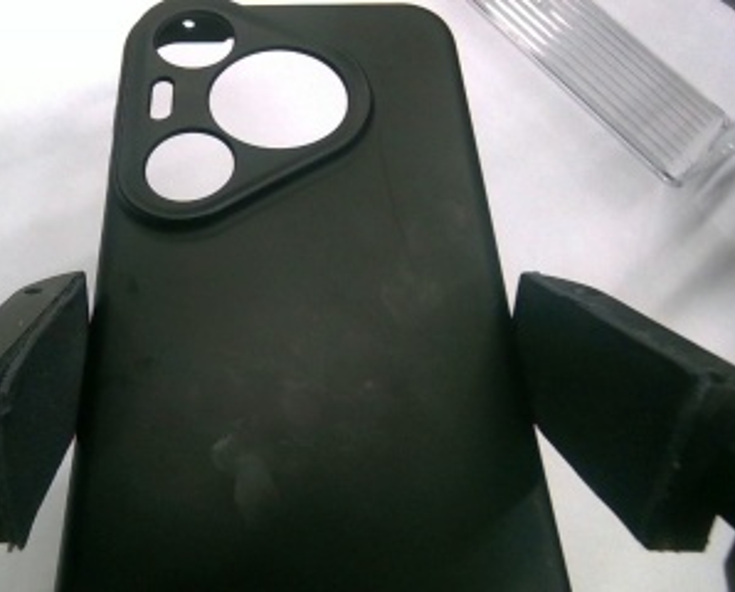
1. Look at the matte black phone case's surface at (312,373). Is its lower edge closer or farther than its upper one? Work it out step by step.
Normal (right, down, forward): [0.18, -0.38, -0.91]
Result: closer
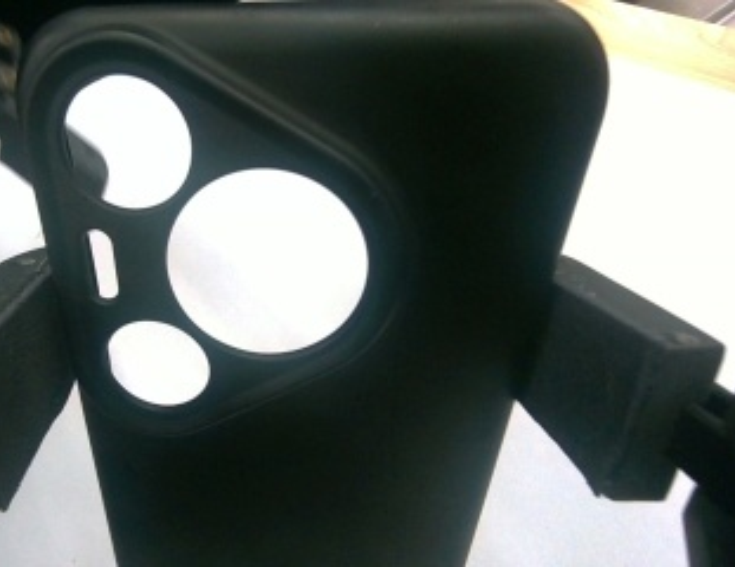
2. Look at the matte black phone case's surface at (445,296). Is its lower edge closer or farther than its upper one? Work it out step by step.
Normal (right, down, forward): [0.17, 0.39, -0.90]
Result: farther
